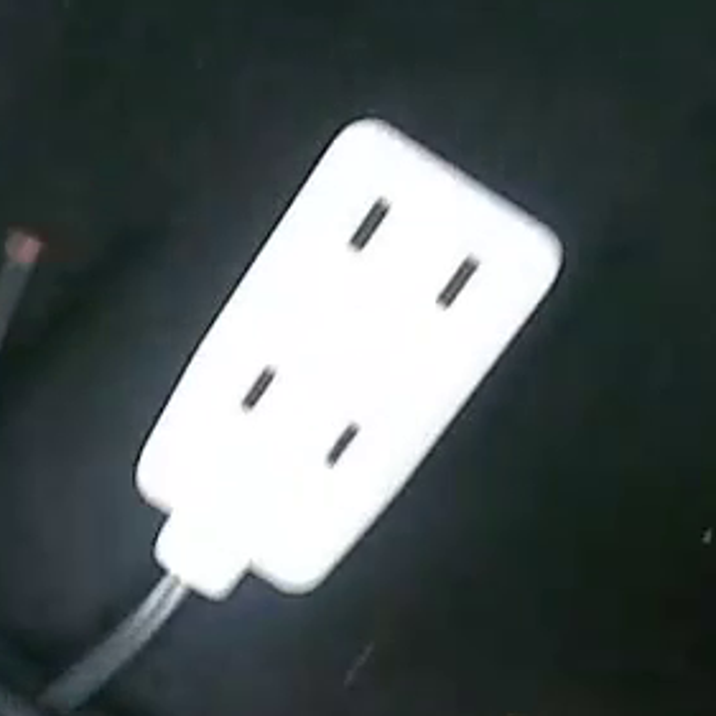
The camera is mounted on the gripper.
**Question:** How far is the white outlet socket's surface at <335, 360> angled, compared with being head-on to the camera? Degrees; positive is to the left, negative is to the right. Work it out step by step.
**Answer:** Normal (right, down, forward): x=0.07, y=-0.02, z=-1.00
Result: -3

